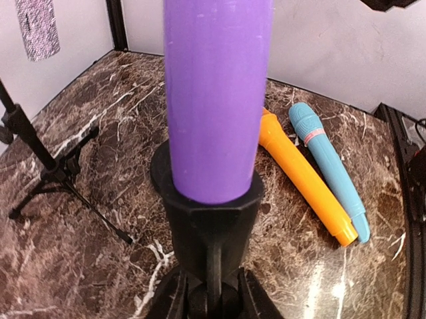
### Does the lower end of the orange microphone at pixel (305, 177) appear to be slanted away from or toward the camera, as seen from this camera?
Toward the camera

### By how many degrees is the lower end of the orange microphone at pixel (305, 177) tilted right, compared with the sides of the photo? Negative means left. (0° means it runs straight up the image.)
36

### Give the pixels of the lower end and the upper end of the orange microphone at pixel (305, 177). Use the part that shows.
(350, 243) and (255, 115)

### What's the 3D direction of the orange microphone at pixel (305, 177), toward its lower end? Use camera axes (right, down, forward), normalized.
[0.47, 0.76, -0.45]

